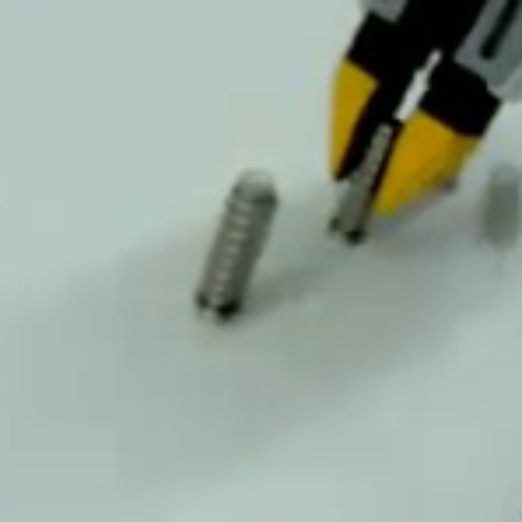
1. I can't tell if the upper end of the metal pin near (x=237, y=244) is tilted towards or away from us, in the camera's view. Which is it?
towards us
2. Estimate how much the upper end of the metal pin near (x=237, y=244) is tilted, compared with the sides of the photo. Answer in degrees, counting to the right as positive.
19
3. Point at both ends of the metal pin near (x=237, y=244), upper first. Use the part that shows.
(x=262, y=172) and (x=212, y=316)
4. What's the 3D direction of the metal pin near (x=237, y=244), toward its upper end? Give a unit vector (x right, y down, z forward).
[0.27, -0.72, -0.64]
